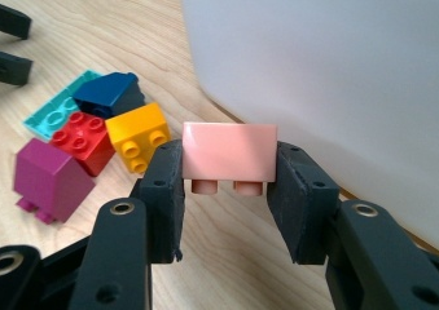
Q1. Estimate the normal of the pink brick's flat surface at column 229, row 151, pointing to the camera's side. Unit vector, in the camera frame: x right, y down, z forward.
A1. [-0.02, 0.01, -1.00]

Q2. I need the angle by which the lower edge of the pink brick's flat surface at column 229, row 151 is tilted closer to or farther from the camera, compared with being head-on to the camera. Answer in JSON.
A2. {"direction": "none", "degrees": 0}

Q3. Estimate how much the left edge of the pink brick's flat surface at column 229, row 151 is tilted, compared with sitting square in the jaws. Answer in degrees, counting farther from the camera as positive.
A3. 5

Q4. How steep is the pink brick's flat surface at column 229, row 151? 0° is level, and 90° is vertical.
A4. 35 degrees

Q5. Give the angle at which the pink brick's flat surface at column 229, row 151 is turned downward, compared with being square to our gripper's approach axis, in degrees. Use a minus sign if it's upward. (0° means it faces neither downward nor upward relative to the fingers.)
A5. -18

